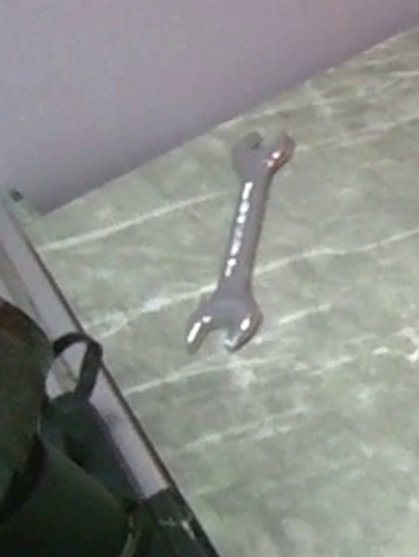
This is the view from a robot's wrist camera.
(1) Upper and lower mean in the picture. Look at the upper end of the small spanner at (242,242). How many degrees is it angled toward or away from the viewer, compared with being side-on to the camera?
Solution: away by 48 deg
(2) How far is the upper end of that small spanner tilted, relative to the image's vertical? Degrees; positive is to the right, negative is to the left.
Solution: 11
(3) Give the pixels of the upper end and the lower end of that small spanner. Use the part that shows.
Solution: (264,127) and (221,354)
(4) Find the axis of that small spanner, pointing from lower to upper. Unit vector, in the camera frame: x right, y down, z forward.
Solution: (0.15, -0.69, 0.71)
